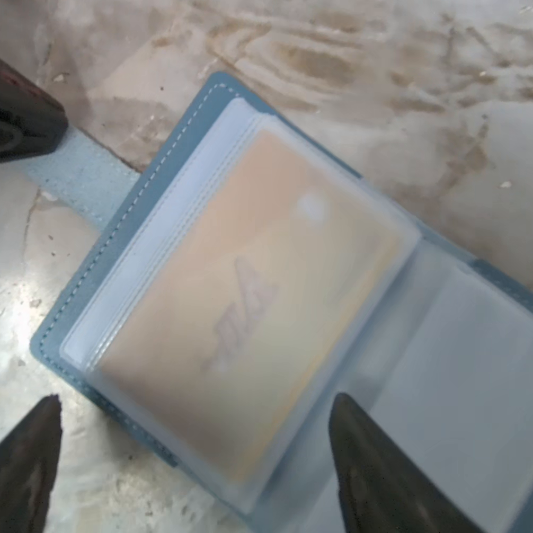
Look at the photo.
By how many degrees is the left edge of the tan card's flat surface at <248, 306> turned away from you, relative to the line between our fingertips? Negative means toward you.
1

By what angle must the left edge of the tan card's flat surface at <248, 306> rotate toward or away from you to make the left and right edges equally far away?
turn it 8° away from me

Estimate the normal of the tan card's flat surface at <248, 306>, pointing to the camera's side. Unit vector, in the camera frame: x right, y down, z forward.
(0.18, 0.06, -0.98)

